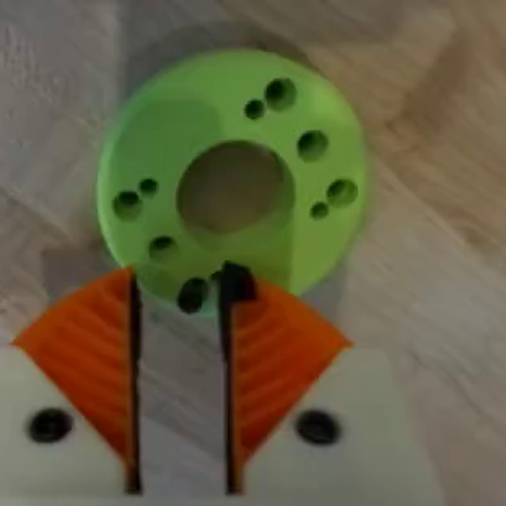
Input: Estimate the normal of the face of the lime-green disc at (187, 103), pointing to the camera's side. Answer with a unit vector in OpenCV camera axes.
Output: (0.21, 0.29, -0.93)
